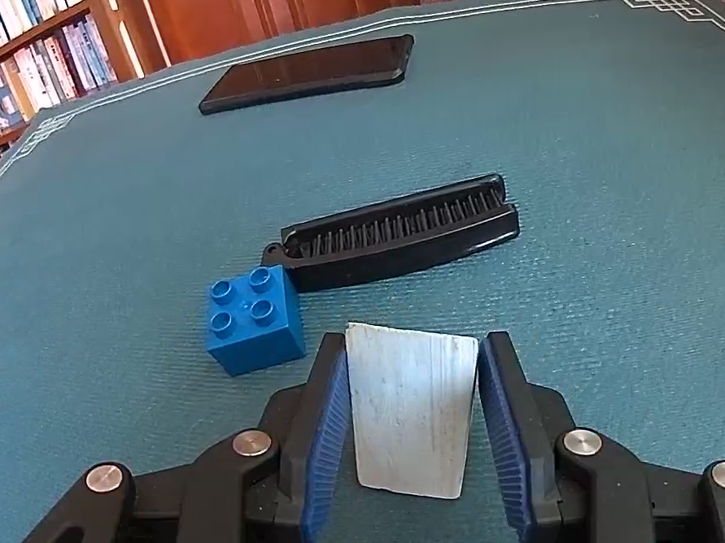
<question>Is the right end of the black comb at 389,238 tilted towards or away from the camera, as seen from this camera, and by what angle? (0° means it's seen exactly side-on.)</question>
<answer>Towards the camera by 5°.</answer>
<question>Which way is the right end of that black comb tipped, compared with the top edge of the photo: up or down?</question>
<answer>Up.</answer>
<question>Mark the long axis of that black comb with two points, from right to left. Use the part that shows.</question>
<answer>514,202 and 264,273</answer>
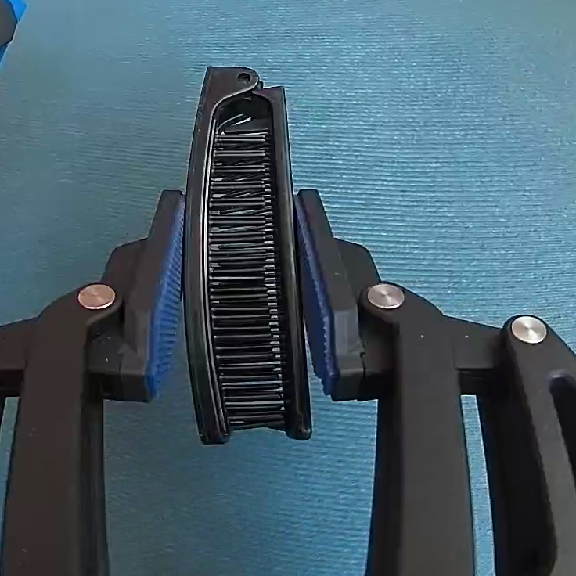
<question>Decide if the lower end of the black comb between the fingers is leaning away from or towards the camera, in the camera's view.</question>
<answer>Towards the camera.</answer>
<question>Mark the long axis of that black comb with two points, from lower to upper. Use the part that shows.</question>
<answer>249,443 and 243,65</answer>
